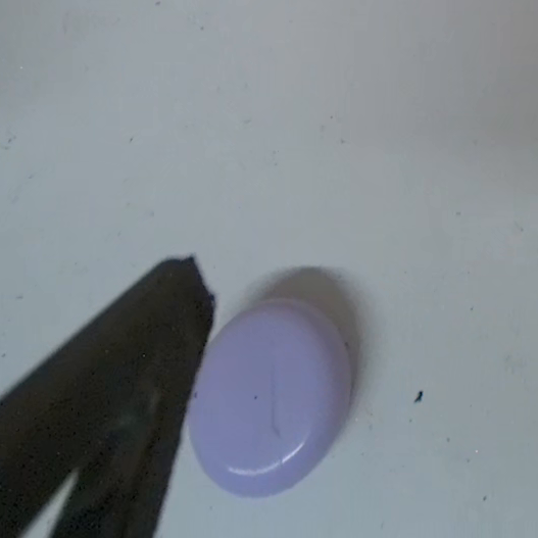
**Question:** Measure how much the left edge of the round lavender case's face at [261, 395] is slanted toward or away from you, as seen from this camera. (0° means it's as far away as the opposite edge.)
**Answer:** 22° away from me

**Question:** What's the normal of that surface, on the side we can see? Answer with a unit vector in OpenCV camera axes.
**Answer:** (-0.38, -0.08, -0.92)

